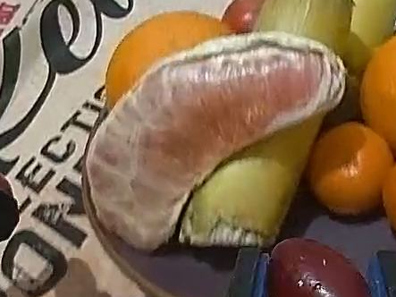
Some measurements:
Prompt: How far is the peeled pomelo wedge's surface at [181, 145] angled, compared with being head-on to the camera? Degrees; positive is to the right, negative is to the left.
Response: -18

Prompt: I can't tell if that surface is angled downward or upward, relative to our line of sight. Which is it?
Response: Down.

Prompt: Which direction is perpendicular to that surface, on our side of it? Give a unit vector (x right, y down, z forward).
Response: x=-0.26, y=0.28, z=-0.92

